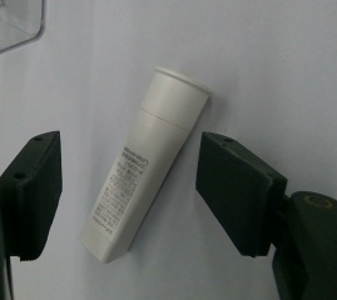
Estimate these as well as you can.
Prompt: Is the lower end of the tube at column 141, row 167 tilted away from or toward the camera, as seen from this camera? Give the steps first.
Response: Ends: lower column 92, row 256; upper column 190, row 79
Axis, upper to lower (right, down, forward): [-0.48, 0.86, 0.17]
Result: away

